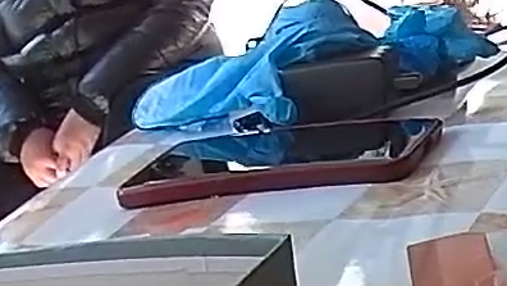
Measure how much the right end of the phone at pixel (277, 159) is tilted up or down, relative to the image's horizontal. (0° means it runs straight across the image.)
7 degrees up.

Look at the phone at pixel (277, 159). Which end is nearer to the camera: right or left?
Right.

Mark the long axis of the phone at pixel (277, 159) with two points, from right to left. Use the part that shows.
(441, 147) and (116, 186)

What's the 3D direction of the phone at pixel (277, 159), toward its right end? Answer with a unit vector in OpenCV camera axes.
x=0.92, y=-0.06, z=-0.38

